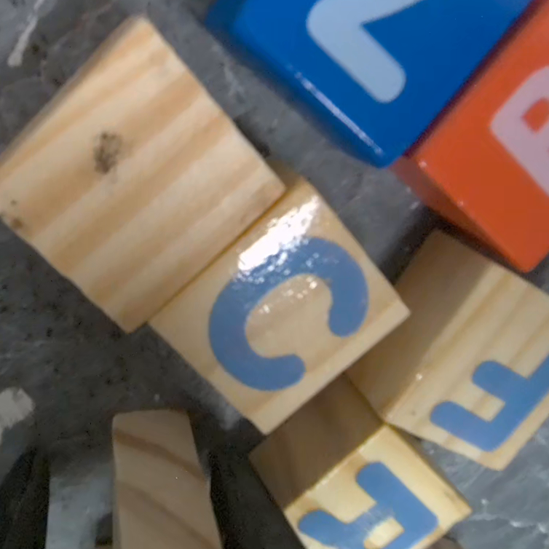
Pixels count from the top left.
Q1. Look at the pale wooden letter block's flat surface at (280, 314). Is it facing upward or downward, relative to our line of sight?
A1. Downward.

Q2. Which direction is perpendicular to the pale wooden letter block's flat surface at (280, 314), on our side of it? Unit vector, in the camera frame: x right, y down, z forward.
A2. [0.35, 0.44, -0.83]

